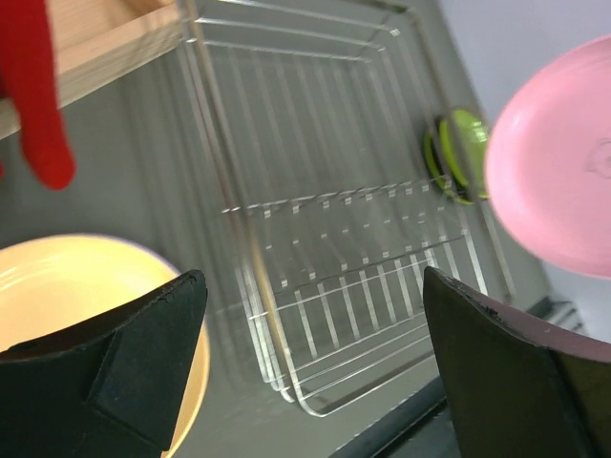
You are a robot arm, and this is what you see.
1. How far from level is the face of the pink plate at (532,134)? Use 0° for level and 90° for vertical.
66 deg
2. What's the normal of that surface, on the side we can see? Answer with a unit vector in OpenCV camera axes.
(-0.45, 0.28, -0.85)
